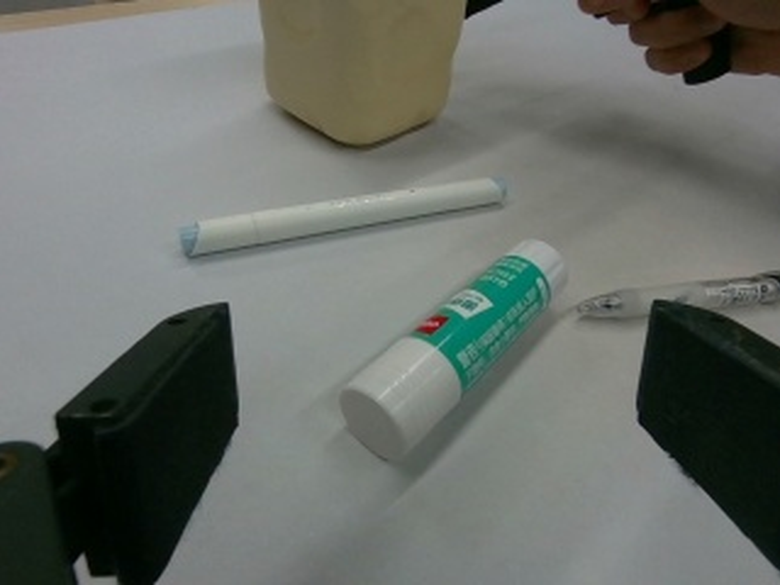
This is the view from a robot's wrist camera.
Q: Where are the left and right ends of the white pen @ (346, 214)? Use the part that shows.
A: (181, 243) and (506, 187)
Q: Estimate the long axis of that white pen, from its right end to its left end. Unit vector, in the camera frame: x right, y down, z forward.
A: (-0.91, 0.21, -0.35)
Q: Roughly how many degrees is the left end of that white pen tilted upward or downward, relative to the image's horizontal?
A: 10° down
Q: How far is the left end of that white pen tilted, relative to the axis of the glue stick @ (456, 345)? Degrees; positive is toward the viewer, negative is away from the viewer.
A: -17
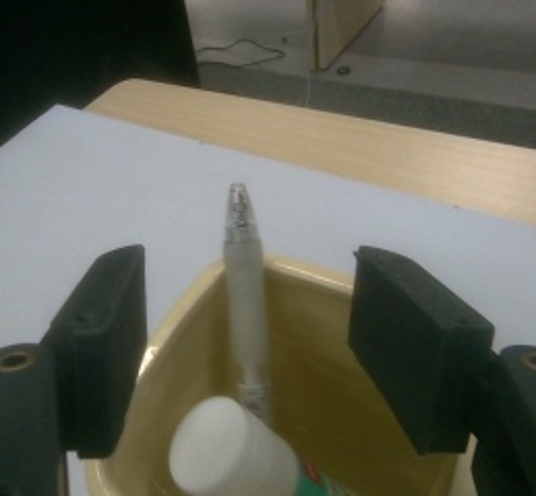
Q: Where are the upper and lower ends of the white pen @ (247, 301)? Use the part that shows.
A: (237, 184) and (258, 425)
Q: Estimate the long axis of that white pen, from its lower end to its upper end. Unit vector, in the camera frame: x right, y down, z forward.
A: (-0.06, -0.94, -0.33)
